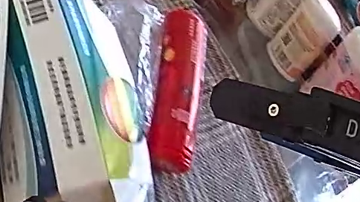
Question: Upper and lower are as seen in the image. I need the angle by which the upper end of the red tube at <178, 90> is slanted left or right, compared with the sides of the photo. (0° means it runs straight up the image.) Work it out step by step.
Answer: Ends: upper <186, 7>; lower <163, 172>
Result: 8° right.

